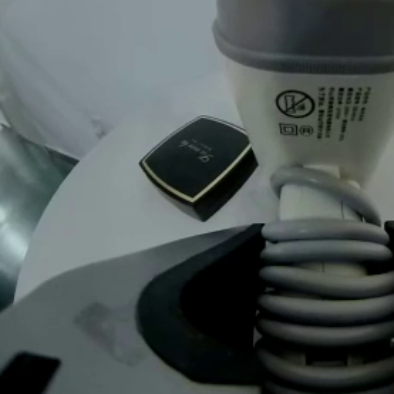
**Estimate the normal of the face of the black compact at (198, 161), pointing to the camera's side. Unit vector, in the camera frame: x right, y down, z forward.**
[-0.34, -0.50, -0.79]

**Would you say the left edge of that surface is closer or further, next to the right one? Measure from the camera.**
Further

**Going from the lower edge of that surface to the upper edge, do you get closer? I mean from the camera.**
No

